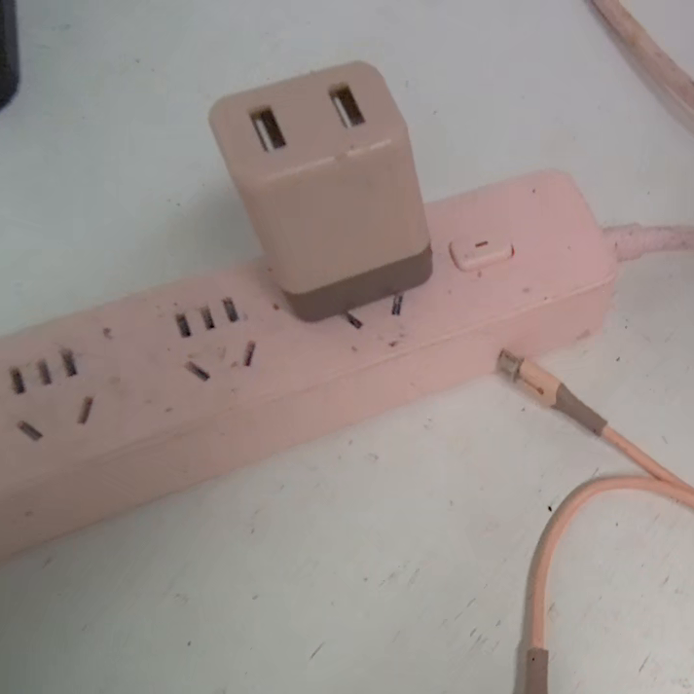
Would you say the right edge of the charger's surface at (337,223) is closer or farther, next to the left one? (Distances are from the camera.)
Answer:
farther
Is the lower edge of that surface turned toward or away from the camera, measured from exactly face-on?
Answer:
away from the camera
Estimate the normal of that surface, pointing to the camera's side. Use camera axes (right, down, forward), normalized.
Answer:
(0.29, 0.71, -0.64)
